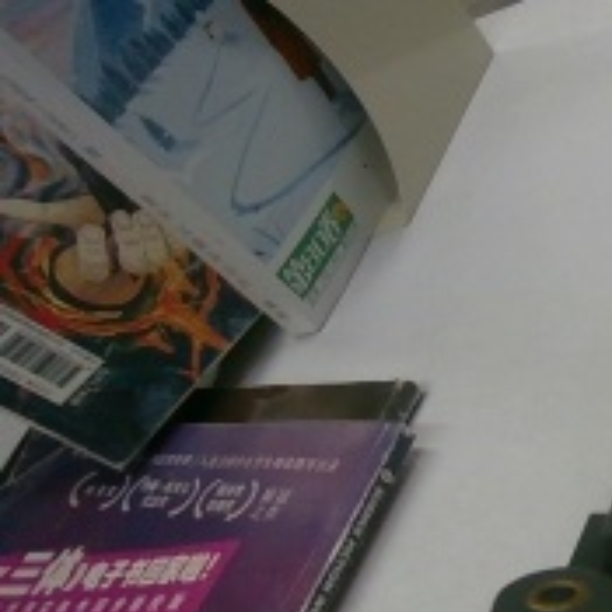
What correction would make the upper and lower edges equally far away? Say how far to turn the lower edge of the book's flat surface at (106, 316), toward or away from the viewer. turn it 4 degrees toward the viewer
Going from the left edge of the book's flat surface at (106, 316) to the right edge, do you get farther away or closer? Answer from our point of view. farther away
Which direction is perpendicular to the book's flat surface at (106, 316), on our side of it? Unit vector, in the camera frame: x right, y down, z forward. (0.41, 0.06, -0.91)
